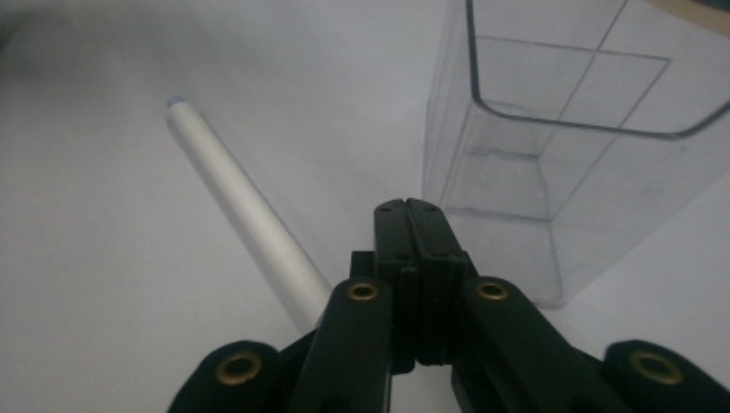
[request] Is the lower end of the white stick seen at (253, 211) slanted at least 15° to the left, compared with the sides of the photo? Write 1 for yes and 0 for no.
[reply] 0
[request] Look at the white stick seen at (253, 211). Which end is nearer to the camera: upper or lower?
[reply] lower
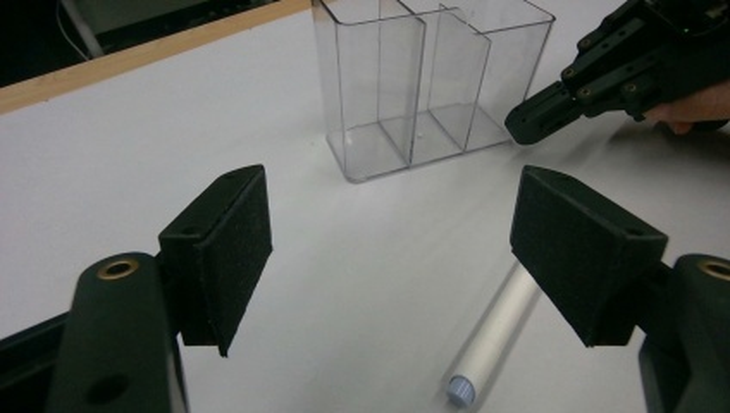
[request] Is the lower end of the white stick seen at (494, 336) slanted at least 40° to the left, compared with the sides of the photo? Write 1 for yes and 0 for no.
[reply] 0
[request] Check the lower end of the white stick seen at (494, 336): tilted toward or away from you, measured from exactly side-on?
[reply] toward
